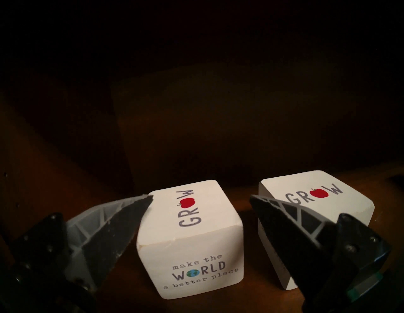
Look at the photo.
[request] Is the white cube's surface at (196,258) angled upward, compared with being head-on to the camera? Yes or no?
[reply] no
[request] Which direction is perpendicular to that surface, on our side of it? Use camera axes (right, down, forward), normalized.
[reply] [0.19, 0.29, -0.94]
